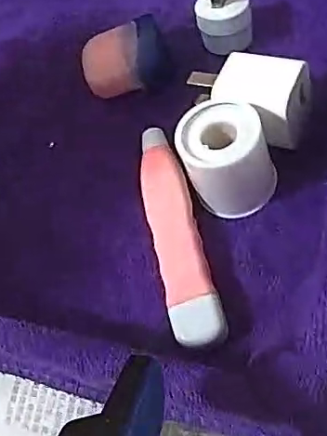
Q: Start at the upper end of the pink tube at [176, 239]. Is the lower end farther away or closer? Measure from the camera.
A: Closer
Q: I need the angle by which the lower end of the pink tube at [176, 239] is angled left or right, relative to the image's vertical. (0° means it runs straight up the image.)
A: Right by 13°
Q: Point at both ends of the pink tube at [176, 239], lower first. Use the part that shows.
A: [203, 348] and [151, 128]
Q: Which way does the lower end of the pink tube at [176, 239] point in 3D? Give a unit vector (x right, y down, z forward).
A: x=0.18, y=0.80, z=-0.57
